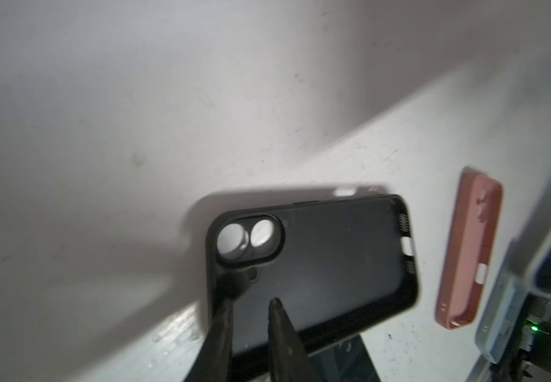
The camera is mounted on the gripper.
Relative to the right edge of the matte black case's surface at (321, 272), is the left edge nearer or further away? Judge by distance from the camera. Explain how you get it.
Normal (right, down, forward): x=0.50, y=0.09, z=-0.86
Result: nearer

